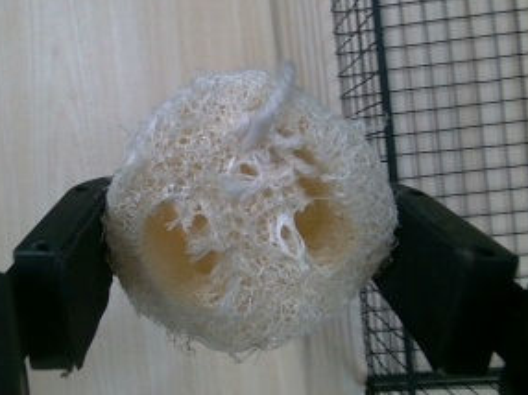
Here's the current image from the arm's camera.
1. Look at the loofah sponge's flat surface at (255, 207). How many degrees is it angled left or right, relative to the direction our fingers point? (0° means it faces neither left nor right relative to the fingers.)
Left by 4 degrees
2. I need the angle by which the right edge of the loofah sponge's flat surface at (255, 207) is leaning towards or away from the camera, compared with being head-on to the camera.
Away from the camera by 3 degrees
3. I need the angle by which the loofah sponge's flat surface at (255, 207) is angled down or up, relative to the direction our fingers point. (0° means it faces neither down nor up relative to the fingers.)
0 degrees
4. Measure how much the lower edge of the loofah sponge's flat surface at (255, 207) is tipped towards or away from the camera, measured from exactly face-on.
Away from the camera by 22 degrees
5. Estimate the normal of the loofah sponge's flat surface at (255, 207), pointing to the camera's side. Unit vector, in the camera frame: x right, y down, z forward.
x=0.07, y=0.36, z=-0.93
